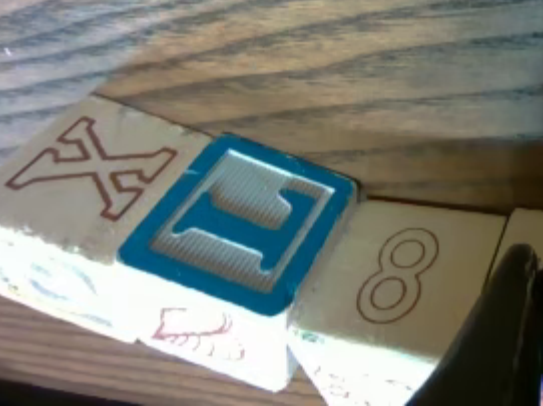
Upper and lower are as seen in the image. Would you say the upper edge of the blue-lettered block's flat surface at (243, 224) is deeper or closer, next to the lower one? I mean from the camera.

deeper

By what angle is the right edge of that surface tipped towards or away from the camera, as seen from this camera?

5° towards

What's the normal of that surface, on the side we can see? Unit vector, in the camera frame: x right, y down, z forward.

[-0.04, -0.58, -0.81]

